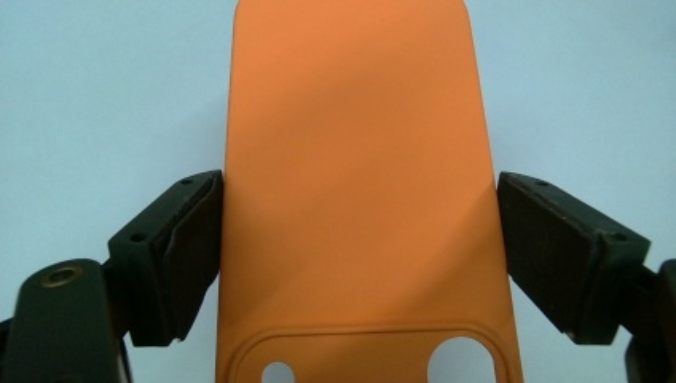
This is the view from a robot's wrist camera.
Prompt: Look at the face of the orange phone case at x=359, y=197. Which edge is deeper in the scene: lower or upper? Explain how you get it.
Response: Normal (right, down, forward): [0.01, -0.25, -0.97]
Result: Upper.

